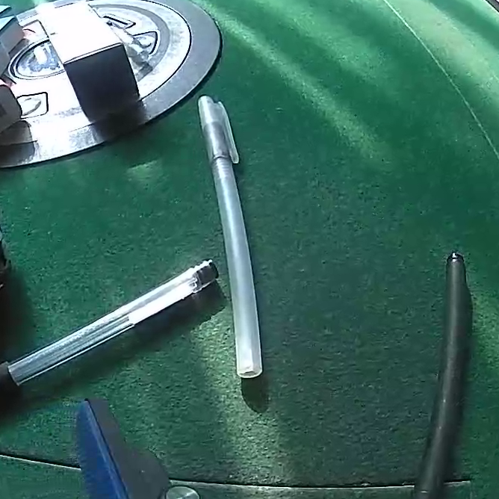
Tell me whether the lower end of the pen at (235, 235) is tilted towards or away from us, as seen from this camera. Towards
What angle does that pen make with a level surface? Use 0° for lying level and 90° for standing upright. 0°
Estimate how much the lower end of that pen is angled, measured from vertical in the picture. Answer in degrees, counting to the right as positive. 8
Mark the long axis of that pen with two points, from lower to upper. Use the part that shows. (247, 377) and (206, 95)
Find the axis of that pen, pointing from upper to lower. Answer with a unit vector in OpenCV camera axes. x=0.12, y=0.80, z=-0.59
